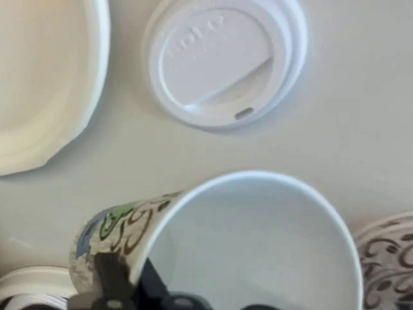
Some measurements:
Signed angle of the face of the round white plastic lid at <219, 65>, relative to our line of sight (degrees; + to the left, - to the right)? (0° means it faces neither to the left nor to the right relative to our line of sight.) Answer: 6
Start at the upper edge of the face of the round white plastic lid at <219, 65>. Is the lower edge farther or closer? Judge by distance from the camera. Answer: Farther.
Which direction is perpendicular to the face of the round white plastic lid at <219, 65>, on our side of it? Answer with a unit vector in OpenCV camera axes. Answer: x=-0.12, y=0.49, z=-0.86
